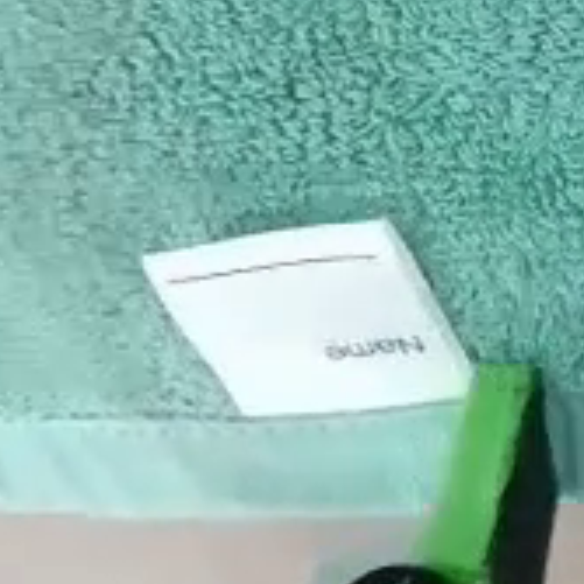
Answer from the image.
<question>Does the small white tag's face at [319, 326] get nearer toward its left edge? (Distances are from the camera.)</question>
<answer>no</answer>
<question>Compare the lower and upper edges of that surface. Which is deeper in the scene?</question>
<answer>lower</answer>
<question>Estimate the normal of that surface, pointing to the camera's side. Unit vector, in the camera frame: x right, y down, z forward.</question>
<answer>[-0.34, 0.48, -0.81]</answer>
